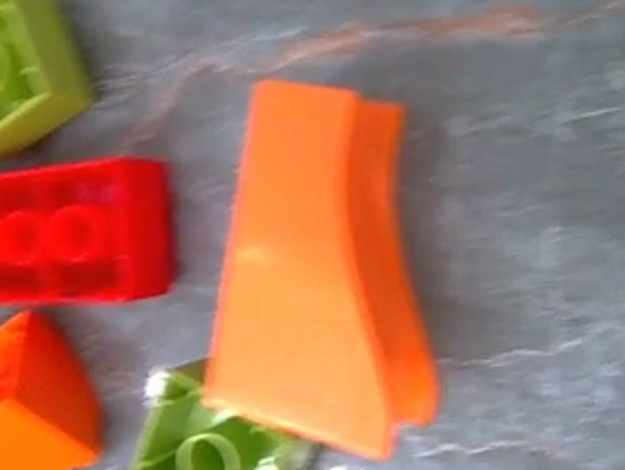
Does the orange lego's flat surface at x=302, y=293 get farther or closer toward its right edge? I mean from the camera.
closer

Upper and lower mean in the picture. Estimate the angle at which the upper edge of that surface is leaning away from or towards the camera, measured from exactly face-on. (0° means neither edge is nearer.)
5° towards

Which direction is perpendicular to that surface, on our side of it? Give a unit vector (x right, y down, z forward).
x=-0.36, y=0.02, z=-0.93

